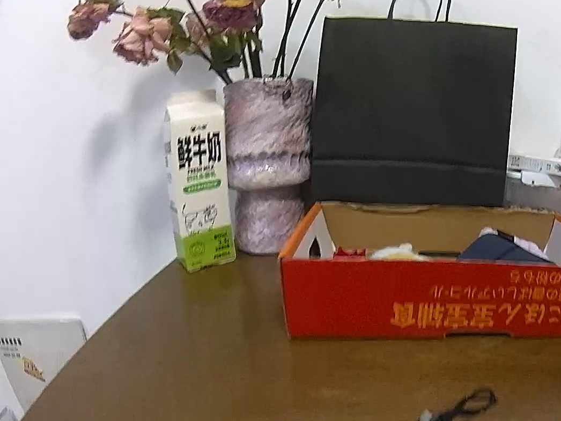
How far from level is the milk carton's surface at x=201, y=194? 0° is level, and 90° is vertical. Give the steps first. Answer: Normal (right, down, forward): [0.41, 0.14, -0.90]
Up: [-0.06, -0.98, -0.20]
Result: 89 degrees
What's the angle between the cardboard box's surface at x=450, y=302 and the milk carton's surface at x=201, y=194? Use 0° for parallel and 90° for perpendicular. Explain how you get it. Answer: Normal (right, down, forward): [-0.21, 0.25, -0.94]
Other normal: [0.41, 0.14, -0.90]
Result: 37 degrees
